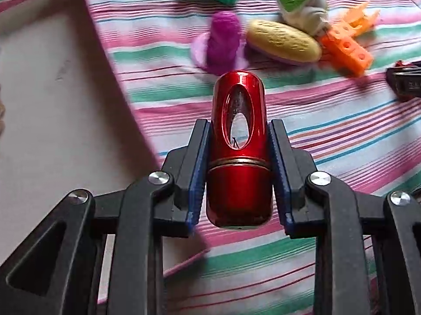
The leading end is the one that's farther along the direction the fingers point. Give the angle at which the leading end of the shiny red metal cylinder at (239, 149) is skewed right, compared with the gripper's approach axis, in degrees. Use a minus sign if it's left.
-2

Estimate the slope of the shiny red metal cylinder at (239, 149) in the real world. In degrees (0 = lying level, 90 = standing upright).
0 degrees

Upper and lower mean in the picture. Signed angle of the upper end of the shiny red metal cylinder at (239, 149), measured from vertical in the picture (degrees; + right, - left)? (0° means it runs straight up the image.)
-2

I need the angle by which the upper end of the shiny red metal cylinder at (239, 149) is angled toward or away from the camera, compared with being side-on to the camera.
Away from the camera by 25 degrees

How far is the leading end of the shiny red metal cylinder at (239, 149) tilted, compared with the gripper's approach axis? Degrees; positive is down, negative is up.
-32

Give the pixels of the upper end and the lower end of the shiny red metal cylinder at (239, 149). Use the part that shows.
(237, 71) and (242, 228)

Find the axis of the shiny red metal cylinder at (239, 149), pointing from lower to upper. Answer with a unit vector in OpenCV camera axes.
[0.03, -0.93, 0.36]

